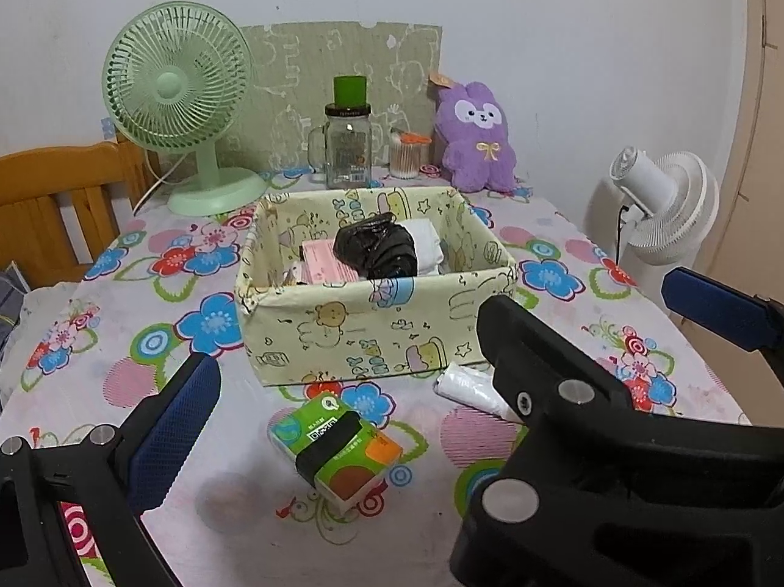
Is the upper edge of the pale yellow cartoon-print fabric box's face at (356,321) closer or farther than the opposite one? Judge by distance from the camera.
closer

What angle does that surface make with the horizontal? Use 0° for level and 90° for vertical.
88°

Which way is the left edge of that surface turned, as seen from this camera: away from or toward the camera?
toward

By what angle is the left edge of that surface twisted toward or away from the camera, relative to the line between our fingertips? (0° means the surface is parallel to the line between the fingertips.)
toward by 10°

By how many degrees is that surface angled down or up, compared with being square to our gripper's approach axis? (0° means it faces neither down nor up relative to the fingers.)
down by 18°

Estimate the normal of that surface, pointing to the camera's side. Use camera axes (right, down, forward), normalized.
x=0.21, y=0.64, z=-0.74

